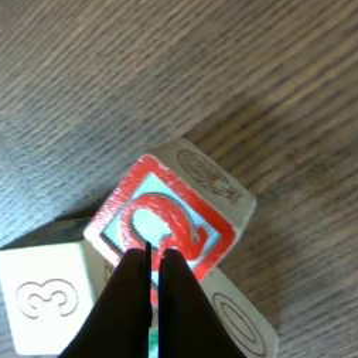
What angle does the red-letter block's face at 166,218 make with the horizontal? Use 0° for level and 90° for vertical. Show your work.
Normal (right, down, forward): (-0.28, 0.20, -0.94)
Up: (-0.29, 0.21, -0.93)
Result: 1°
